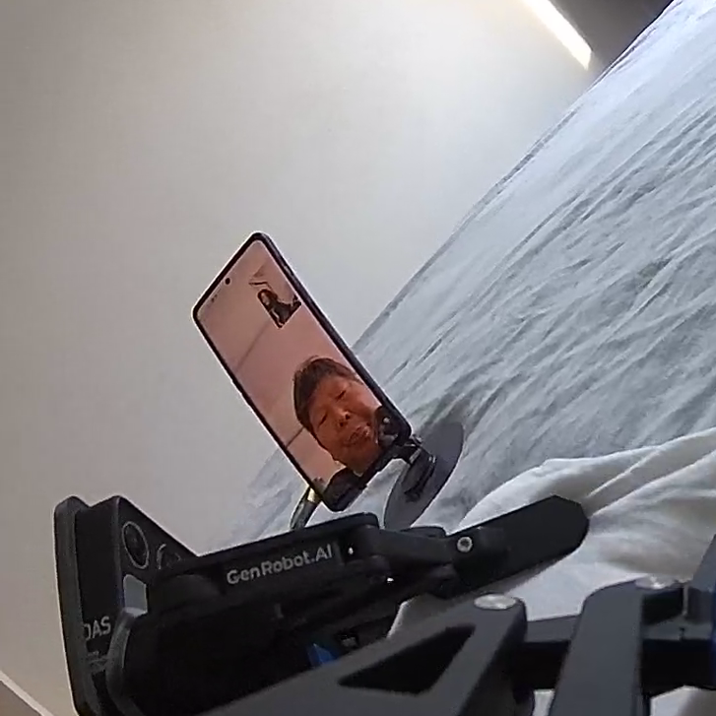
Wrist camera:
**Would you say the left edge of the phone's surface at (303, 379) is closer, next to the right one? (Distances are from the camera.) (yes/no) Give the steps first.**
Normal (right, down, forward): x=-0.41, y=0.02, z=-0.91
Result: No

